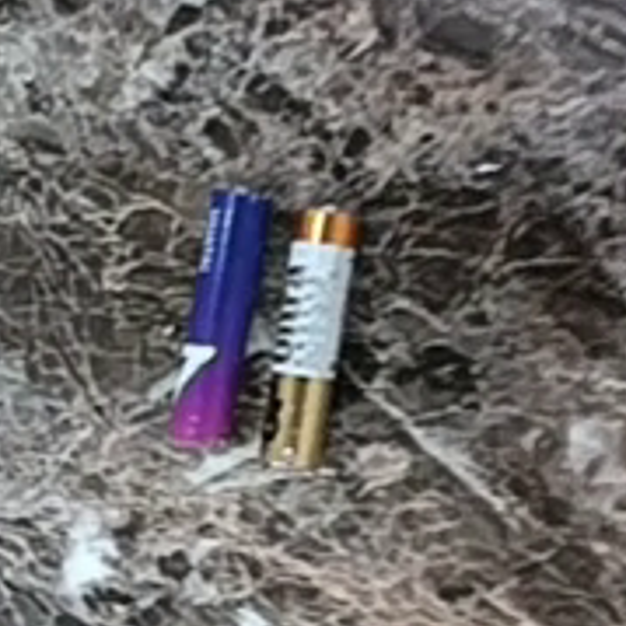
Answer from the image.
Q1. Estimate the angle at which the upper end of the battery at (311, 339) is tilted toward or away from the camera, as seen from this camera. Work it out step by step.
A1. Ends: upper (327, 209); lower (294, 469)
Axis, lower to upper (right, down, forward): [0.12, -0.99, 0.00]
Result: 1 deg toward the camera

